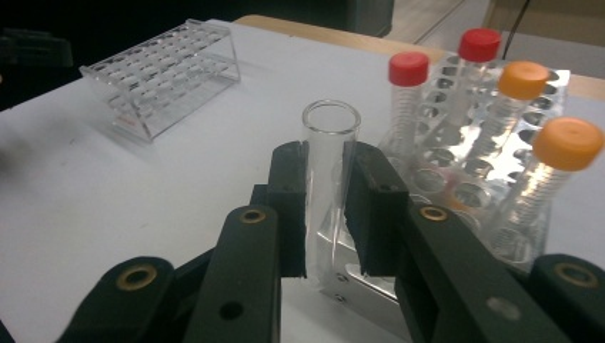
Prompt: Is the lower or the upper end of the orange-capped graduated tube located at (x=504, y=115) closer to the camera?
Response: Upper.

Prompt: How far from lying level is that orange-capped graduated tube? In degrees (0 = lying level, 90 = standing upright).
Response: 80°.

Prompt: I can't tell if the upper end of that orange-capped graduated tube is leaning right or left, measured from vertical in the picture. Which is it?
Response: Right.

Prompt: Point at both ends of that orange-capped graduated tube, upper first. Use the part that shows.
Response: (x=531, y=62) and (x=479, y=162)

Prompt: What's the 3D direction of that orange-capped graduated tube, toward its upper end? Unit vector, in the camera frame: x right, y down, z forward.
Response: x=-0.14, y=-0.59, z=-0.80

